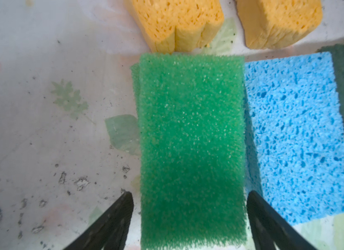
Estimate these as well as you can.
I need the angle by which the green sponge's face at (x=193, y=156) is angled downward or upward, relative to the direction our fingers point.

29° up.

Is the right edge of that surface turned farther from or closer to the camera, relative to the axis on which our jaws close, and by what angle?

5° farther.

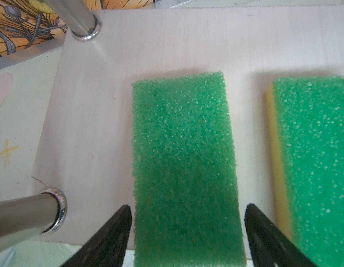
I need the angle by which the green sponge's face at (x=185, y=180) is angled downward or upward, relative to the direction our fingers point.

41° up.

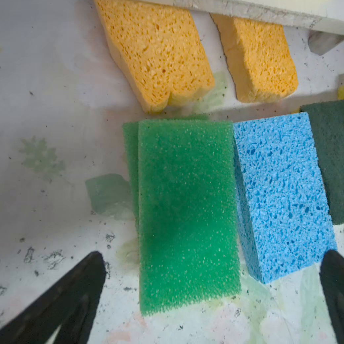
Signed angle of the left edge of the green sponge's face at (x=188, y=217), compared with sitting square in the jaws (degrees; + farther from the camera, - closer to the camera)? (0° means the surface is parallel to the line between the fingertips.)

-16

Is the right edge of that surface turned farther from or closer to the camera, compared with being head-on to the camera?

Farther.

